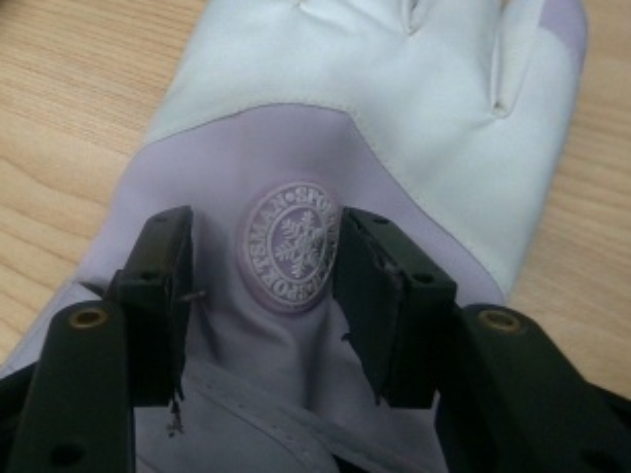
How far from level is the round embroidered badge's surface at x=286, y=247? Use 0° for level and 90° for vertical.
13°
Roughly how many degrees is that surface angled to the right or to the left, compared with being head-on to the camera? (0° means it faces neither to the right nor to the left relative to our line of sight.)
right by 9°
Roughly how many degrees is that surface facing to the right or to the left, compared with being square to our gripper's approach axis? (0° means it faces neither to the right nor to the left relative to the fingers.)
0°
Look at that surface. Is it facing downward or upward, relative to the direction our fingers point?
up
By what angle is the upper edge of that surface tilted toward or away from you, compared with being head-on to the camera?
away by 5°
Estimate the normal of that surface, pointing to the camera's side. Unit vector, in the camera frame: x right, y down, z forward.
[0.21, -0.11, -0.97]
